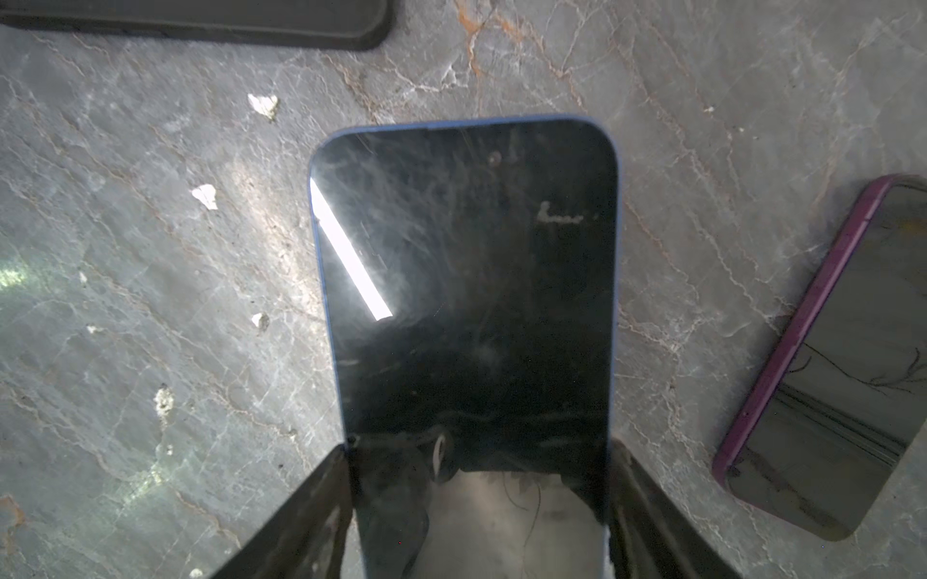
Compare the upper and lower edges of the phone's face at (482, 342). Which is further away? lower
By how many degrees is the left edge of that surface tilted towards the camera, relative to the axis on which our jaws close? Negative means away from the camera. -2
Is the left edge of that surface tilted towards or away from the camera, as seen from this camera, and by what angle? 0°
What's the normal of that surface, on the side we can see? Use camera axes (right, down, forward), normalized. (-0.06, 0.24, -0.97)
